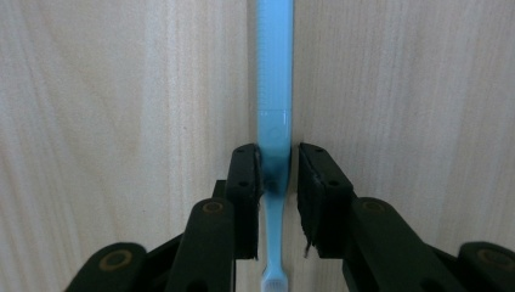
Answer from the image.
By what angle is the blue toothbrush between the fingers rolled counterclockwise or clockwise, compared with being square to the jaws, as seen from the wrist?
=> counterclockwise by 1°
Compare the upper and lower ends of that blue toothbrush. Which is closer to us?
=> upper
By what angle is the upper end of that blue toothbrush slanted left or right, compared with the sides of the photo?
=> 0°
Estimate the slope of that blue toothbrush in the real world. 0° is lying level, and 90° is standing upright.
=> 0°
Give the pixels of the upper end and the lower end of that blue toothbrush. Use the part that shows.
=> (276, 0) and (274, 291)
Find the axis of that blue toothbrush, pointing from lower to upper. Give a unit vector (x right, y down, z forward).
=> (-0.01, -0.97, -0.26)
